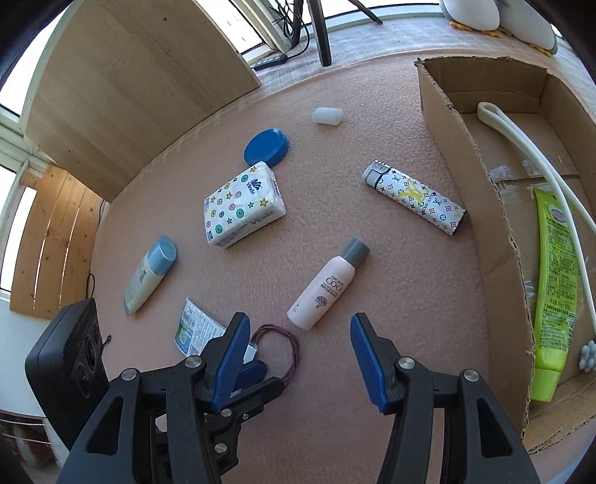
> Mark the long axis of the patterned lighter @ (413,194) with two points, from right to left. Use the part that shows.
(458,224) and (365,168)
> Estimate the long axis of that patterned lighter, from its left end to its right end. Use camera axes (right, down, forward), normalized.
(0.66, 0.55, -0.52)
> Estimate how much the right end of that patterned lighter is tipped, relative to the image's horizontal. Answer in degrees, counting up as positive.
-31
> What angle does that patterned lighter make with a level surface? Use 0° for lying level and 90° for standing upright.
1 degree
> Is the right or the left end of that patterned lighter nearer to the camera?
Right
